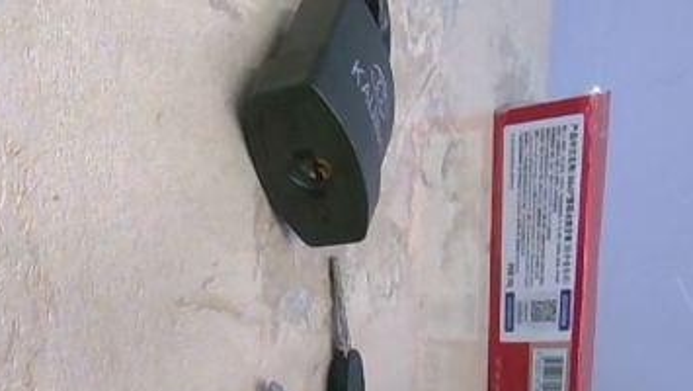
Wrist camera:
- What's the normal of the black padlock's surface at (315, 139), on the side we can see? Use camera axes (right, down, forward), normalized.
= x=-0.21, y=0.65, z=-0.73
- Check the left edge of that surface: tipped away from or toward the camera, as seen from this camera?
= away from the camera
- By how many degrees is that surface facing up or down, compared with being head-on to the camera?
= down by 39°
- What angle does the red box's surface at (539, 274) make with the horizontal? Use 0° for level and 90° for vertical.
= 84°
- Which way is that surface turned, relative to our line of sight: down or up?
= down
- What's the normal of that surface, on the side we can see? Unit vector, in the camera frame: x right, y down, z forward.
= x=-0.27, y=0.14, z=-0.95
